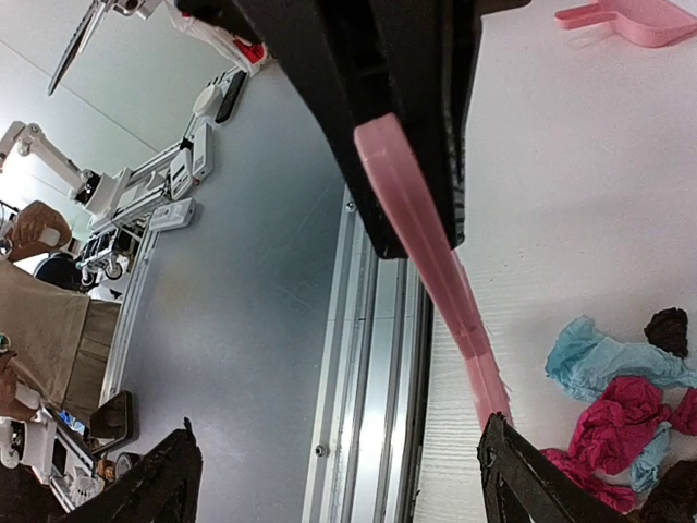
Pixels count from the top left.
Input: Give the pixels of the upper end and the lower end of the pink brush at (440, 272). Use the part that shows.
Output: (366, 123) and (504, 426)
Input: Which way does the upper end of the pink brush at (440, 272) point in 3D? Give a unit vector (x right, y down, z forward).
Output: x=-0.46, y=-0.65, z=-0.61
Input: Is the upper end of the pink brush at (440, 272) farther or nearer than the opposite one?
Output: nearer
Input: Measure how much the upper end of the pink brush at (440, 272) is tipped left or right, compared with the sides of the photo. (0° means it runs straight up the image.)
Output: left by 25°
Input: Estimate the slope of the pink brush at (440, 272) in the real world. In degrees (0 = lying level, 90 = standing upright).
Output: 72°
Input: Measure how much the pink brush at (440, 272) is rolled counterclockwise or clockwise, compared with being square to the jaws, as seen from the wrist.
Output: counterclockwise by 28°
